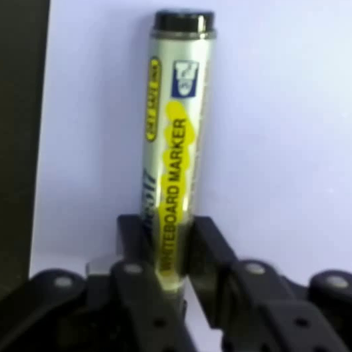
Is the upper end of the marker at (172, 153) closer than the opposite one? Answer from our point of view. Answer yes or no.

Yes

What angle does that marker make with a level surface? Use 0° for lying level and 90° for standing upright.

2°

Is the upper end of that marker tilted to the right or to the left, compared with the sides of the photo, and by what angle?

5° right

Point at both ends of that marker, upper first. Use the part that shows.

(184, 9) and (161, 290)

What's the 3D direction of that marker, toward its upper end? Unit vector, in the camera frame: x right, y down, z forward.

[0.07, -0.94, -0.35]

